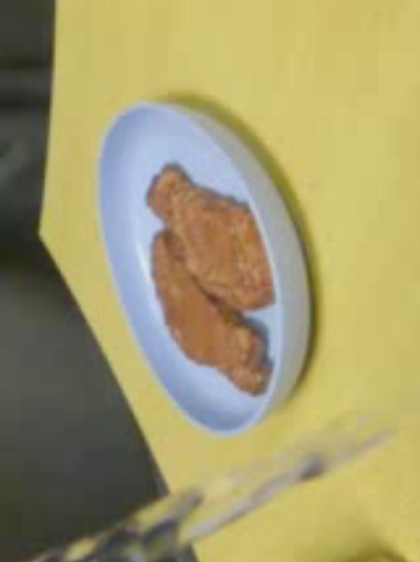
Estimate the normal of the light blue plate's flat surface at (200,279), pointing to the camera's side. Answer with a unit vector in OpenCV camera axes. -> [-0.85, 0.09, -0.51]
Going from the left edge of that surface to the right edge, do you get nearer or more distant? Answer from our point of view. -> Nearer
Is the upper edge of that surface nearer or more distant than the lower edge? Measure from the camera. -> Nearer
